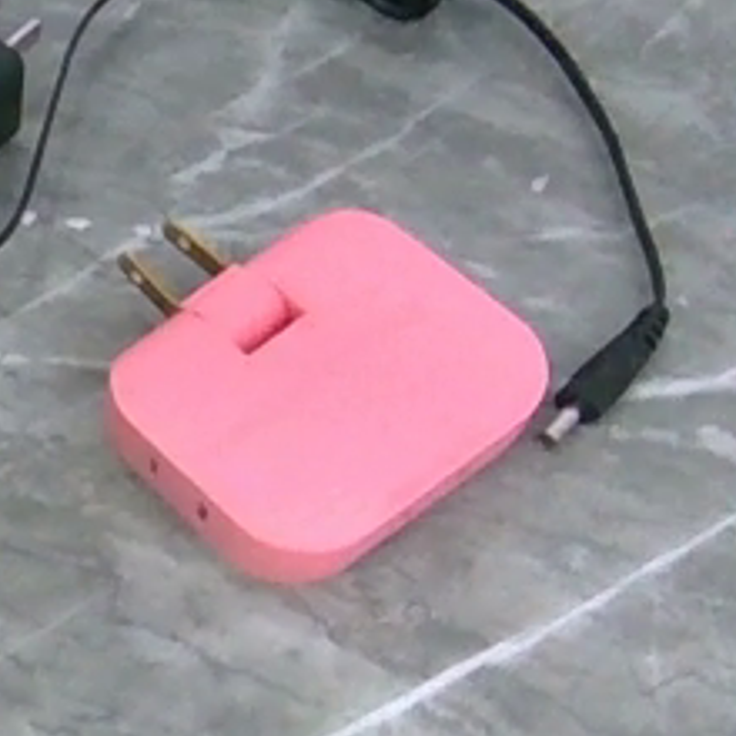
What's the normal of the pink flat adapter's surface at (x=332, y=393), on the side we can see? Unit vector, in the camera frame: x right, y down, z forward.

(0.20, -0.49, -0.85)

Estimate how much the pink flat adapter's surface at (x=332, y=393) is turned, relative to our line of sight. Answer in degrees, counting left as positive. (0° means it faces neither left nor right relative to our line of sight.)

-12

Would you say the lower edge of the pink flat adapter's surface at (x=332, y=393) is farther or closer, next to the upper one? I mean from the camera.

Closer

